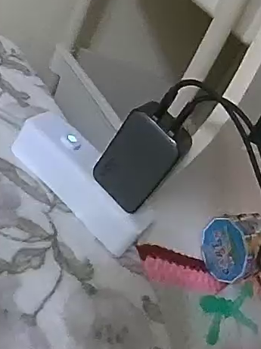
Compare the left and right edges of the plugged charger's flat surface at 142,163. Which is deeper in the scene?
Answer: Left
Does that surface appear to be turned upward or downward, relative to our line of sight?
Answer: Down
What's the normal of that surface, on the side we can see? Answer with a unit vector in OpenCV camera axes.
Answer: x=-0.37, y=0.31, z=-0.87
